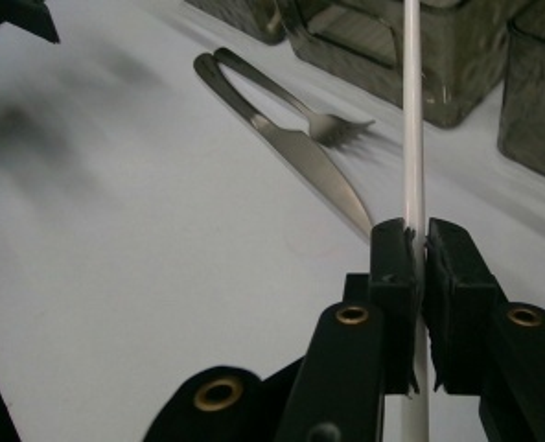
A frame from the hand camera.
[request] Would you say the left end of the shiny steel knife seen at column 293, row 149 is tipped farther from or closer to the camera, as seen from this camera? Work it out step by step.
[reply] Ends: left column 193, row 62; right column 379, row 224
Axis, right to left (right, down, forward): [-0.51, -0.57, 0.65]
Result: farther
